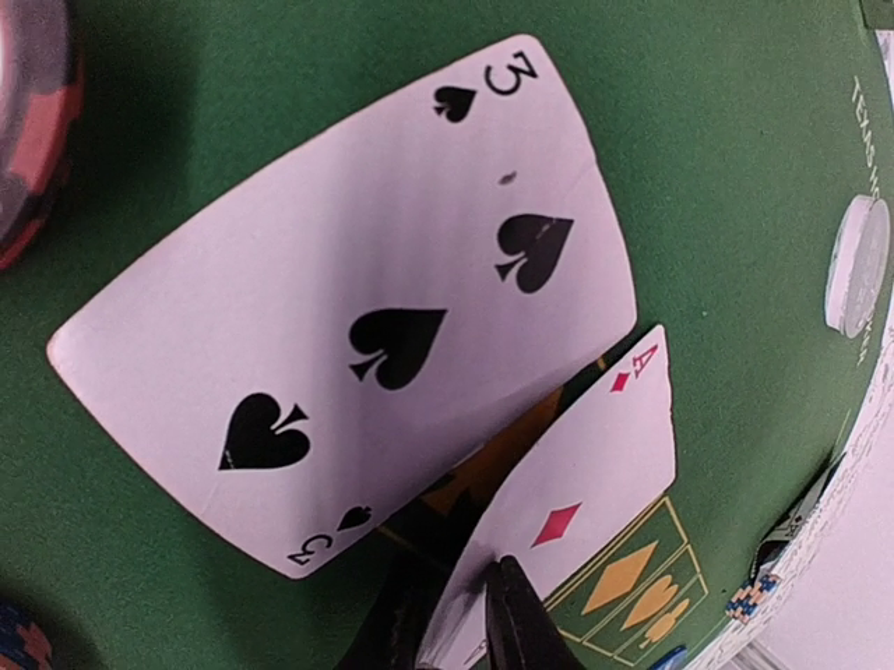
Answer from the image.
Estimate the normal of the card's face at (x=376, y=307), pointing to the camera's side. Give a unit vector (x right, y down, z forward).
[0.42, 0.34, -0.84]
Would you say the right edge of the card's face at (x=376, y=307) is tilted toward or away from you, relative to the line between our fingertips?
Away.
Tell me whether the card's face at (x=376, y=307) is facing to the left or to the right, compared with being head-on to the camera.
Right.
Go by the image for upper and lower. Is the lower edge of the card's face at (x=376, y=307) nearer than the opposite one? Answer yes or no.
No.
